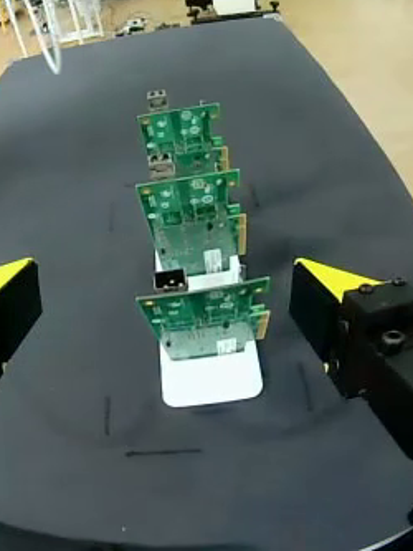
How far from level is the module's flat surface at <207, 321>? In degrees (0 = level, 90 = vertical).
89°

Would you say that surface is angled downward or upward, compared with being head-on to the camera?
Downward

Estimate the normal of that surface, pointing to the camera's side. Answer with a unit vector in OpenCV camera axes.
x=0.12, y=0.86, z=-0.50

